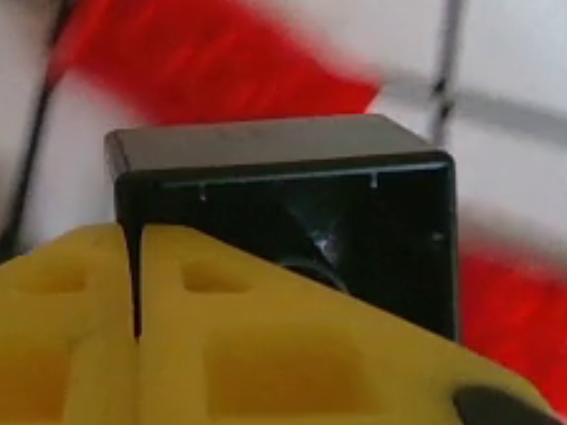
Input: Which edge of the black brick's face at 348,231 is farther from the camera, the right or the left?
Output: Right
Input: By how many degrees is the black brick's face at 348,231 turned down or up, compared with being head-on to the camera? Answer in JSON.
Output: {"direction": "down", "degrees": 26}
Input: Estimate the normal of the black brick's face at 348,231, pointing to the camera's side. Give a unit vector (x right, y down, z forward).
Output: (0.39, 0.38, -0.84)
